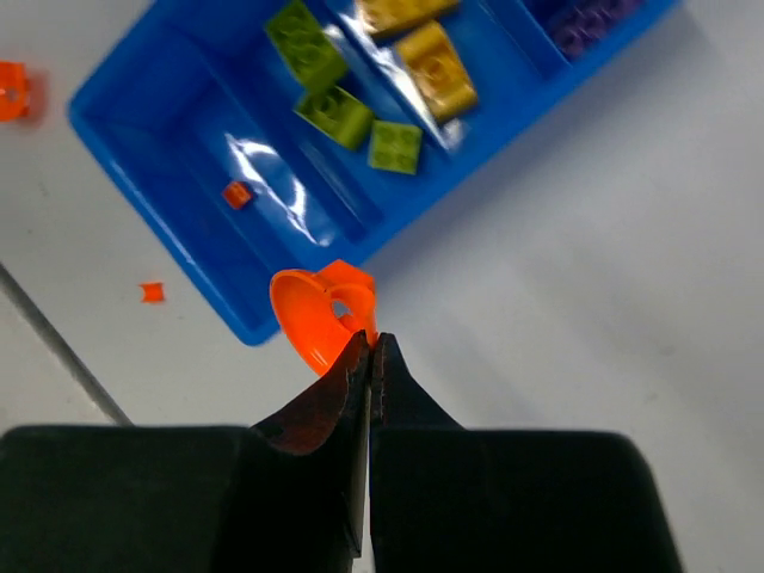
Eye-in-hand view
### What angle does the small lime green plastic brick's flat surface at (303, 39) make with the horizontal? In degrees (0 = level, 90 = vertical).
22°

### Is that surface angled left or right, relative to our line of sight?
left

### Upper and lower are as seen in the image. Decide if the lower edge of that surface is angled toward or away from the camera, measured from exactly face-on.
toward the camera

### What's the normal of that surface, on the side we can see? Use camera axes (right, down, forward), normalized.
[-0.31, -0.18, -0.93]

